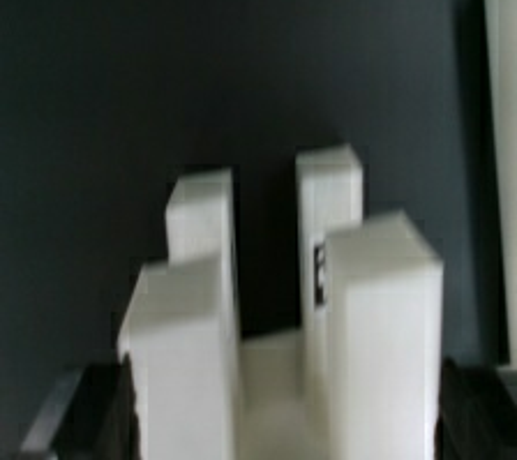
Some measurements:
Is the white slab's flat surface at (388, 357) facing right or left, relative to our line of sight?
right
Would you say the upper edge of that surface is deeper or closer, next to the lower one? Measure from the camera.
closer
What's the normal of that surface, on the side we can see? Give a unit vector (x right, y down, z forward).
[0.09, 0.35, -0.93]
